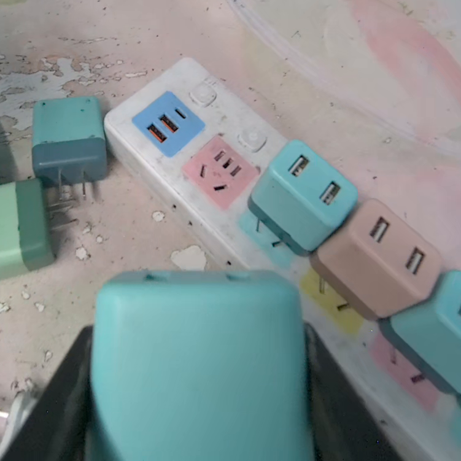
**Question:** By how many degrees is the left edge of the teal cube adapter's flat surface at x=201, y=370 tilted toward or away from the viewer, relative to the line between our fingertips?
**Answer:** 1 degree away

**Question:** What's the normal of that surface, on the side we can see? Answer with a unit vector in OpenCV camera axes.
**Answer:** [0.08, -0.07, -0.99]

